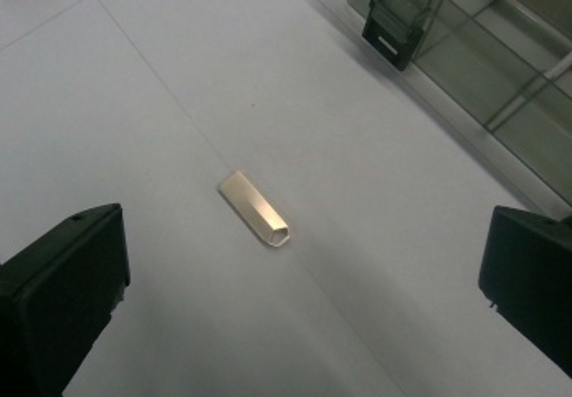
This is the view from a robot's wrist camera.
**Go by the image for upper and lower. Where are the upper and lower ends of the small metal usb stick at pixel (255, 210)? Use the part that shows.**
(226, 177) and (284, 243)

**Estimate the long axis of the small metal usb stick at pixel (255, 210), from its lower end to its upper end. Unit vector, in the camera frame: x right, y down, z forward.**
[-0.65, -0.71, 0.25]

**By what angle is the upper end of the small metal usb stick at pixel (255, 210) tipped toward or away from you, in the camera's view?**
17 deg away

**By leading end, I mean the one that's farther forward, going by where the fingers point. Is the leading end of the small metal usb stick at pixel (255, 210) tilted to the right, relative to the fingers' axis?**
nope

